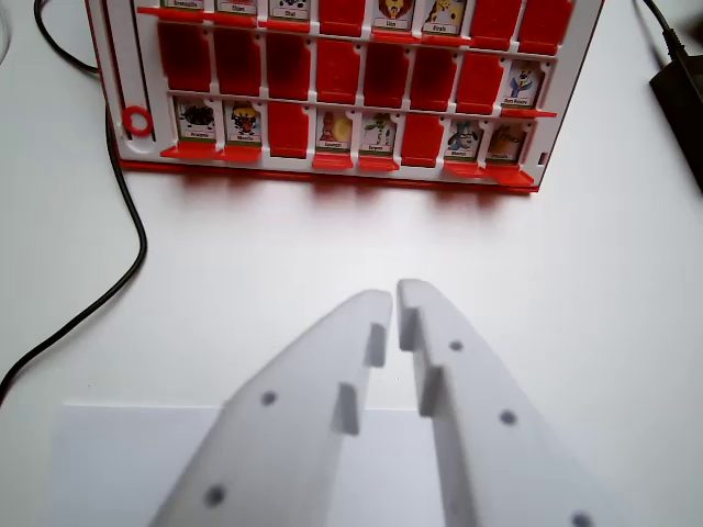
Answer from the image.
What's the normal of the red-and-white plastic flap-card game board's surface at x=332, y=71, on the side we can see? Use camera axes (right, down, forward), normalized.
[0.04, 0.54, -0.84]

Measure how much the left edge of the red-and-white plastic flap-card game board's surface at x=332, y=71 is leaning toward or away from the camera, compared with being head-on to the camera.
0 degrees

